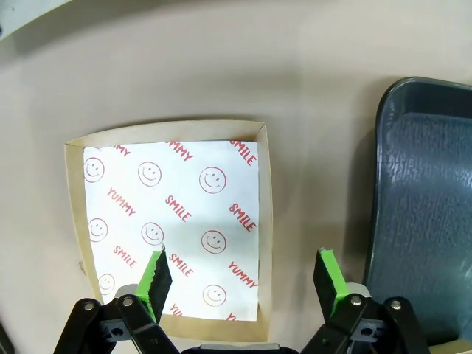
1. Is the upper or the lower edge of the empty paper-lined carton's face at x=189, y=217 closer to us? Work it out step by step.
Normal (right, down, forward): x=-0.13, y=0.16, z=-0.98
Result: the upper edge
